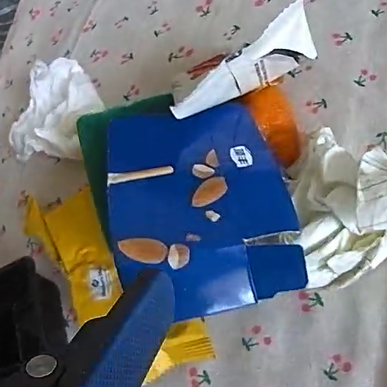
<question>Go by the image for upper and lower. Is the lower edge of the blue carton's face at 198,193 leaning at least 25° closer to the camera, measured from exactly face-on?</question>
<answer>yes</answer>
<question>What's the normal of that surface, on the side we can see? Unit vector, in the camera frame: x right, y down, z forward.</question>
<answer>x=-0.06, y=-0.69, z=-0.72</answer>
